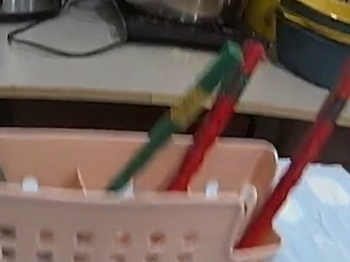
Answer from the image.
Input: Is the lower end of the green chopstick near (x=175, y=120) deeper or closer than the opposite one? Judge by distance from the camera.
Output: Deeper.
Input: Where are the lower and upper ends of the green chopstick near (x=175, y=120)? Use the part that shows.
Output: (x=109, y=192) and (x=240, y=48)
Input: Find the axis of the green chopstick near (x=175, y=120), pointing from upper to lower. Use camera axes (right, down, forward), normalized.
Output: (-0.60, 0.63, 0.49)
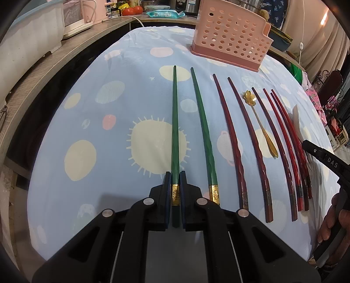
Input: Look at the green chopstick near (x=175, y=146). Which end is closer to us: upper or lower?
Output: Lower.
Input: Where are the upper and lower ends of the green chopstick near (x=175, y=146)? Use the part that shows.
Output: (x=174, y=65) and (x=175, y=227)
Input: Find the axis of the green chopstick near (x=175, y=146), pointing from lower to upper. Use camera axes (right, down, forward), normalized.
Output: (0.00, -0.87, 0.50)
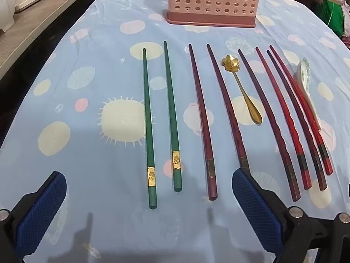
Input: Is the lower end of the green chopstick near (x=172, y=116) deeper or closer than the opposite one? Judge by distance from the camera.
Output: Closer.
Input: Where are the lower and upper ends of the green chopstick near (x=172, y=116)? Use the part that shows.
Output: (x=177, y=191) and (x=164, y=41)
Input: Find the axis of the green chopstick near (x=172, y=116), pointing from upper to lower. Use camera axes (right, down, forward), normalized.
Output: (0.07, 0.83, -0.55)
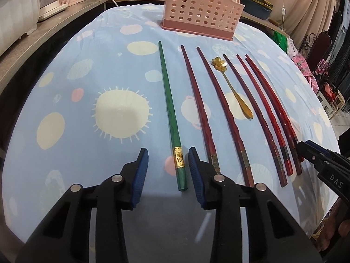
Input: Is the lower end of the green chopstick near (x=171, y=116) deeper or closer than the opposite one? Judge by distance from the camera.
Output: Closer.
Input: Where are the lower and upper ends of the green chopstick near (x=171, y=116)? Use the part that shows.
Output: (x=183, y=191) and (x=159, y=41)
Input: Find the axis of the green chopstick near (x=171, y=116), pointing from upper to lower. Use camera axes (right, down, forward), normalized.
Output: (0.14, 0.88, -0.45)
